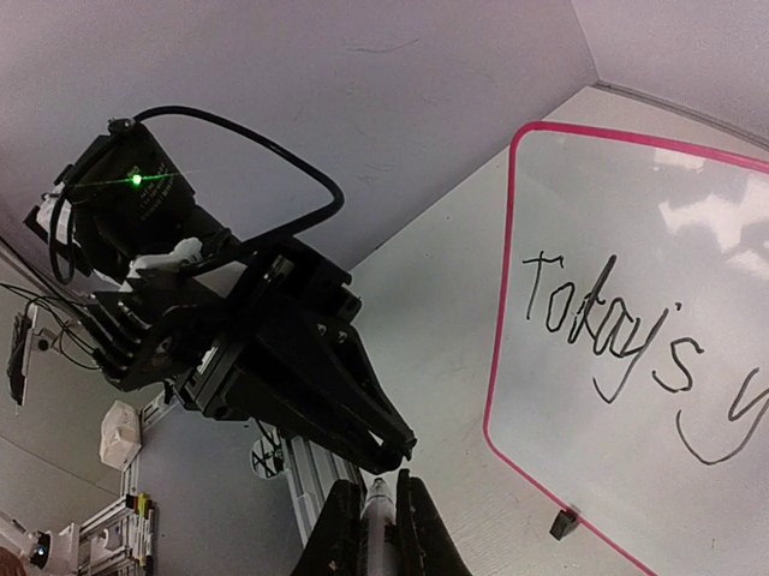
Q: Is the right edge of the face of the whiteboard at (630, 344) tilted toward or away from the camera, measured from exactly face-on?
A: toward
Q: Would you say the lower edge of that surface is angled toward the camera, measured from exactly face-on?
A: no
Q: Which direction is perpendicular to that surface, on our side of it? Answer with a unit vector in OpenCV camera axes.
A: x=-0.84, y=0.23, z=-0.48
